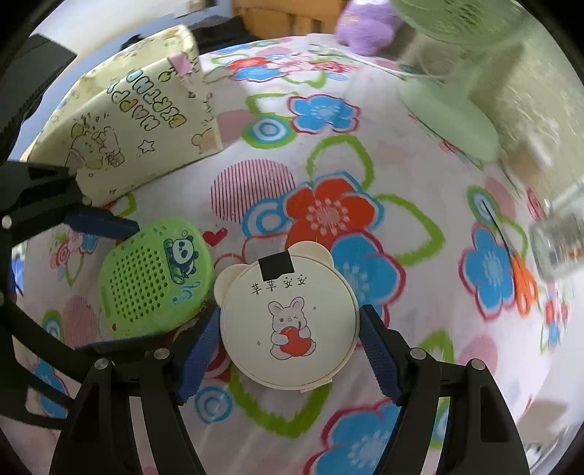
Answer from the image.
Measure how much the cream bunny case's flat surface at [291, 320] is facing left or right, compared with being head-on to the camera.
0°
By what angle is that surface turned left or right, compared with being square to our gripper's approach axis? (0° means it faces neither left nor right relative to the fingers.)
1° left
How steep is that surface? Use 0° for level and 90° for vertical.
1°
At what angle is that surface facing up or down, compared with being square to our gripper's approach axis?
37° up
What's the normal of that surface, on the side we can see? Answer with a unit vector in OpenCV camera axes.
(0.00, -0.43, -0.90)
